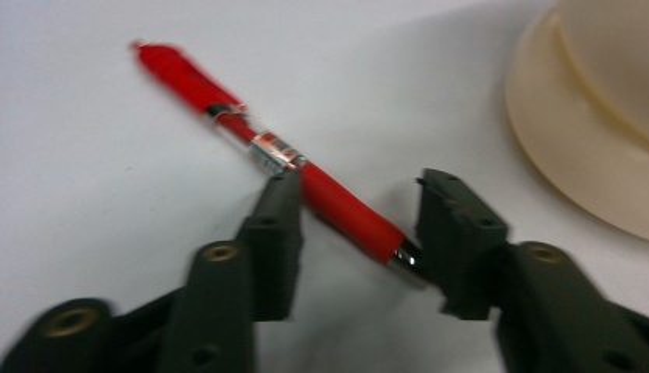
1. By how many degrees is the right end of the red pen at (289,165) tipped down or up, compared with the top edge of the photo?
down by 39 deg
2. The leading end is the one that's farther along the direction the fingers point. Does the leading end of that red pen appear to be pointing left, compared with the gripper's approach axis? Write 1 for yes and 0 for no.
1
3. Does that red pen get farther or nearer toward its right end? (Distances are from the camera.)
nearer
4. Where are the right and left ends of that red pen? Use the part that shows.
(423,275) and (137,40)
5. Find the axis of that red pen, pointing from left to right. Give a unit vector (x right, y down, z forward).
[0.74, 0.60, -0.31]
